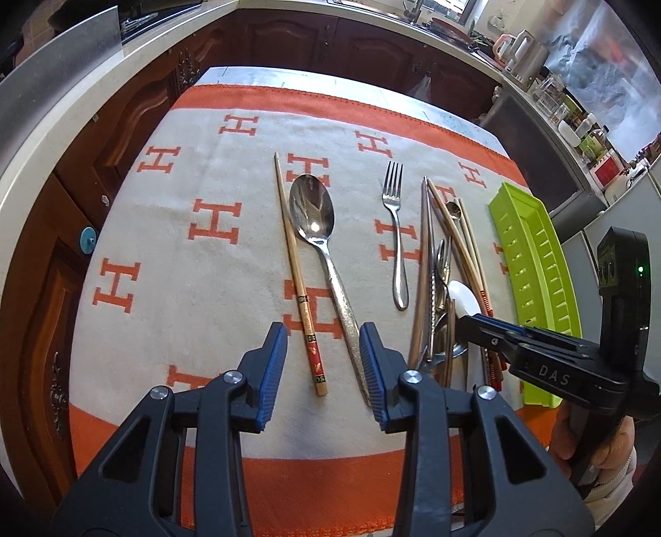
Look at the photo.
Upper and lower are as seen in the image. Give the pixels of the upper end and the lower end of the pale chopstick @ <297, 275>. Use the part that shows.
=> <275, 152> and <323, 395>
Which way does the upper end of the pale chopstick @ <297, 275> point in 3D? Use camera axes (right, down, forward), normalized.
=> (-0.23, -0.90, 0.36)
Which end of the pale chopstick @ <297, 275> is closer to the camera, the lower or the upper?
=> The lower end
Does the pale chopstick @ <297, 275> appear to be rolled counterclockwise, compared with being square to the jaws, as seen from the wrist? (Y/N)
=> Y
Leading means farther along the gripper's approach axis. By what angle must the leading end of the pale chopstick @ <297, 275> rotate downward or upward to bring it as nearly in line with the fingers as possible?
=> Turn it 50 degrees downward
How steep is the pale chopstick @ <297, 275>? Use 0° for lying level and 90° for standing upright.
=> 1 degree
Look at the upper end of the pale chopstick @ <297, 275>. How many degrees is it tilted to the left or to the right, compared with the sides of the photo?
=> 11 degrees to the left
